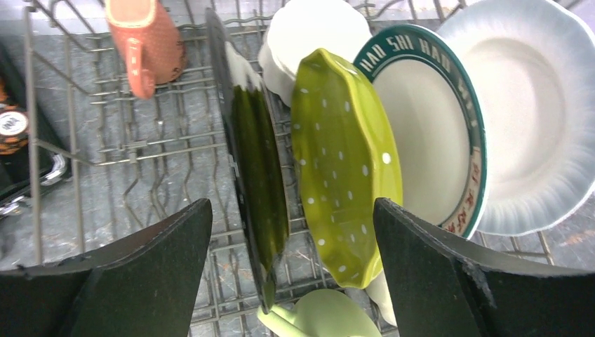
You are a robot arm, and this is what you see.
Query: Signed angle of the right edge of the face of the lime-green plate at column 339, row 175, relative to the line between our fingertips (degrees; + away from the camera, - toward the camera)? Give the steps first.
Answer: Normal (right, down, forward): (-0.97, 0.13, -0.21)
Line between the fingertips: (1.00, 0.00, 0.00)
Result: -76
